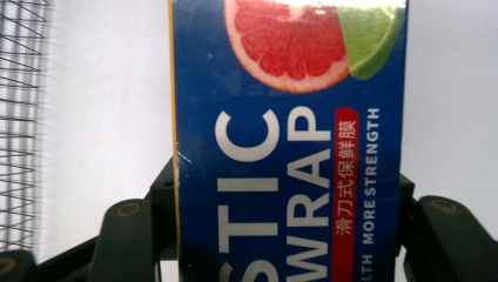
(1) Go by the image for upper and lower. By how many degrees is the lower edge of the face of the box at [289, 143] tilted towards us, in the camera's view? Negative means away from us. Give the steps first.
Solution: Normal (right, down, forward): [0.00, 0.10, -0.99]
Result: -7
